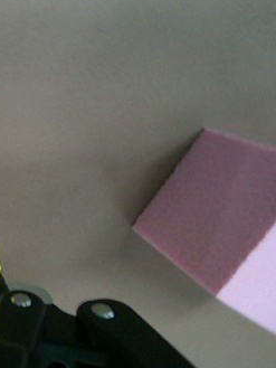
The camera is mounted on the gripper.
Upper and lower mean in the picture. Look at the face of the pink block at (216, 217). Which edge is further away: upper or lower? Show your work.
Normal (right, down, forward): (-0.66, -0.47, -0.58)
Result: the upper edge
